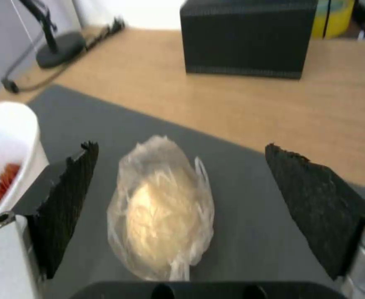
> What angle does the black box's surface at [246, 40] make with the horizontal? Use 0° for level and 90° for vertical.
90°
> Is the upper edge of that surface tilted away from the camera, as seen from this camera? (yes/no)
no
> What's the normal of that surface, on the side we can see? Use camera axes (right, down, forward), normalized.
[-0.34, 0.68, -0.65]
